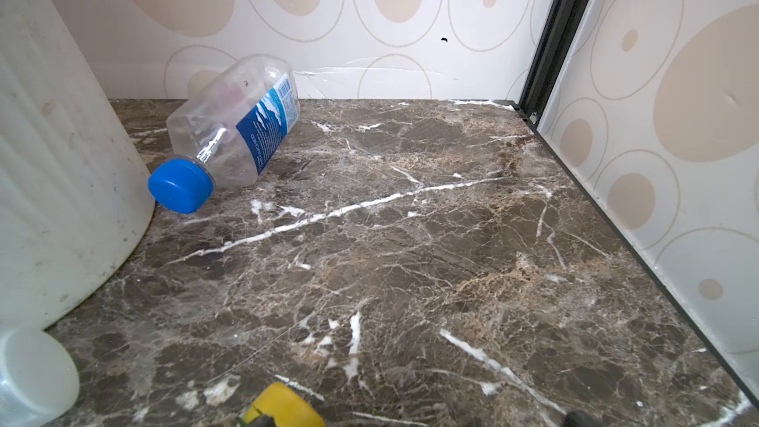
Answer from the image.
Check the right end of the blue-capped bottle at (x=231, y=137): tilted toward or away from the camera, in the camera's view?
away
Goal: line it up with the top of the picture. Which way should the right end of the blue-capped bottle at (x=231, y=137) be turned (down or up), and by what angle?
turn it 39° down
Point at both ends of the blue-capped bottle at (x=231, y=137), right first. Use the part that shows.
(x=299, y=81) and (x=156, y=200)
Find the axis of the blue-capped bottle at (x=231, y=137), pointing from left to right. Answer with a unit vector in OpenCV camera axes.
(0.41, -0.67, 0.62)
